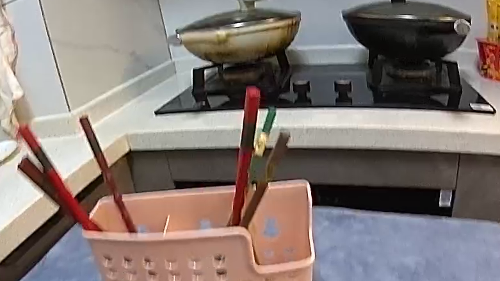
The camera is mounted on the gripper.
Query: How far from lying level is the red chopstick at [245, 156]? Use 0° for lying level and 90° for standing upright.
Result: 74 degrees.
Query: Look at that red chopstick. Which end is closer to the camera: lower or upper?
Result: The upper end.
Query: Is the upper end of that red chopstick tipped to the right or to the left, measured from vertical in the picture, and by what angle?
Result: To the right by 8 degrees.
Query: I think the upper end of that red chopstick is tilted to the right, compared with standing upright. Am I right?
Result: Yes.
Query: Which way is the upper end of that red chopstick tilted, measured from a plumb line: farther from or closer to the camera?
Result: Closer to the camera.
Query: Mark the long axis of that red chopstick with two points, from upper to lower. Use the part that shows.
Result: [254, 86] and [234, 226]
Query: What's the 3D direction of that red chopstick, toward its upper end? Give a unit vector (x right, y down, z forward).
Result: [0.12, -0.85, -0.51]
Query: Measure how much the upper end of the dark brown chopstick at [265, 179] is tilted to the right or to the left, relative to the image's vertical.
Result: To the right by 25 degrees.
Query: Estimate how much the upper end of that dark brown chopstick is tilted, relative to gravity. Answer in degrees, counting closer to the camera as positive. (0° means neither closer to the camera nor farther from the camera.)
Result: 4
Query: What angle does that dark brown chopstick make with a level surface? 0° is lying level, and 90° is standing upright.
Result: 63 degrees.
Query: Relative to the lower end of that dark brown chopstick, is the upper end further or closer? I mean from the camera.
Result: Closer.
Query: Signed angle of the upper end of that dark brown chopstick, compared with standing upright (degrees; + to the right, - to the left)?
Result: 27
